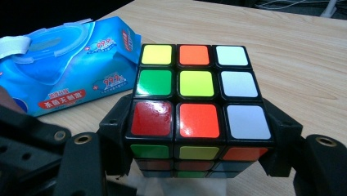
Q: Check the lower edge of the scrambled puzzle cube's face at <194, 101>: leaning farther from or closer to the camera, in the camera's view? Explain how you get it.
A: Normal (right, down, forward): x=0.01, y=-0.56, z=-0.83
Result: closer to the camera
